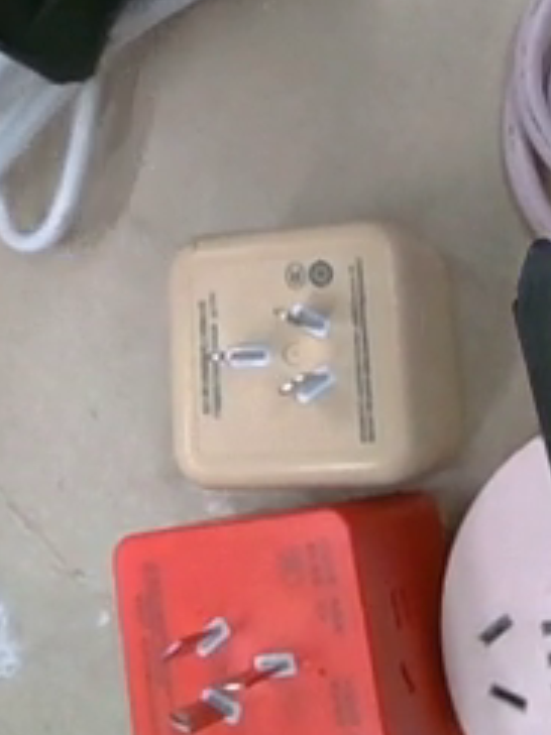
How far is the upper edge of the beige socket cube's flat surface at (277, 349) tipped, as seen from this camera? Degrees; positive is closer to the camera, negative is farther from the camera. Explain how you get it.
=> Normal (right, down, forward): [-0.29, -0.02, -0.96]
Result: -2
